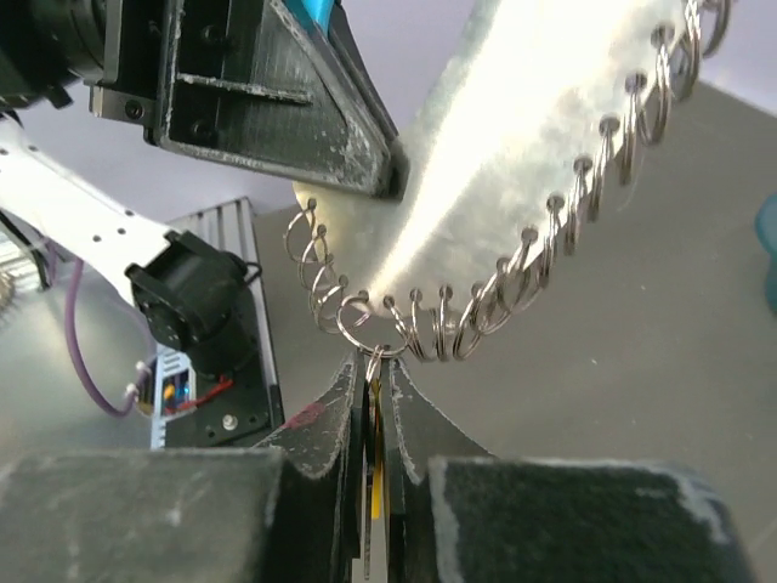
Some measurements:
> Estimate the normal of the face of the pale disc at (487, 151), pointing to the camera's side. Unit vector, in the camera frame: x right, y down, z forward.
x=-0.41, y=0.17, z=-0.90
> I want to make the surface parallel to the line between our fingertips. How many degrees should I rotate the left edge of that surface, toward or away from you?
Turn it 25° toward me.
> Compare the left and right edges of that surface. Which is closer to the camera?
The right edge.
